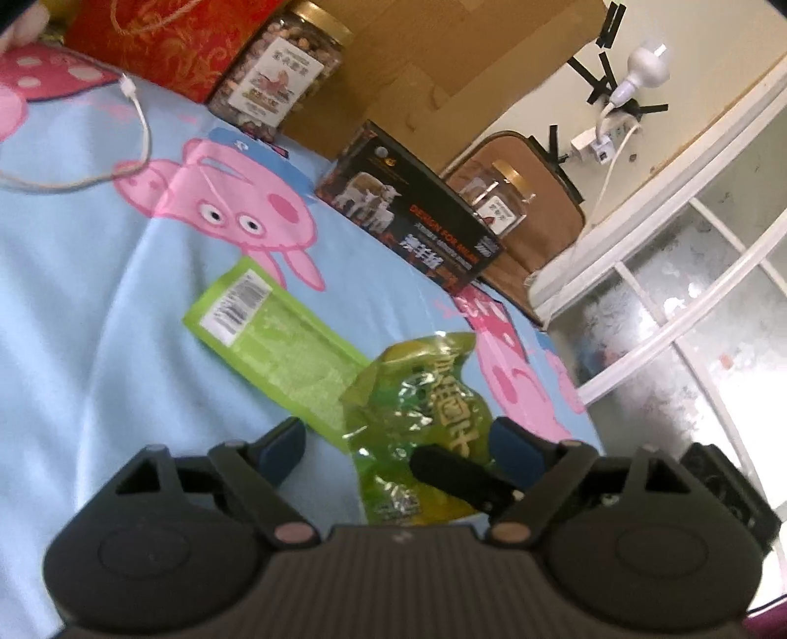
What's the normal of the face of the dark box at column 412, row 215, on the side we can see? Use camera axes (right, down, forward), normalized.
[0.12, 0.59, -0.80]
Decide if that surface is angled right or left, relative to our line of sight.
right
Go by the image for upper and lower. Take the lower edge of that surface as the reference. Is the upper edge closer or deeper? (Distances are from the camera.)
closer
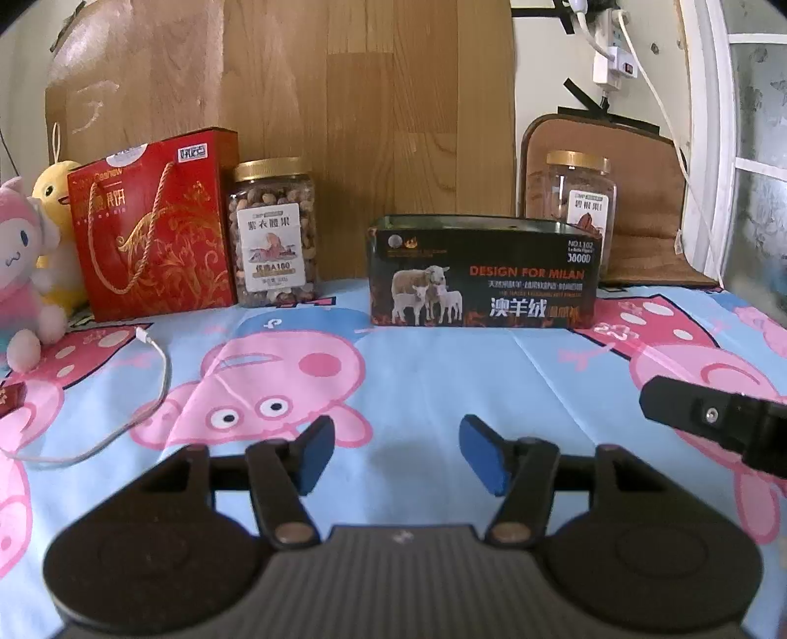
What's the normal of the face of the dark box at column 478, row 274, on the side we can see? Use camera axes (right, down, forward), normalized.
[-0.10, 0.35, -0.93]
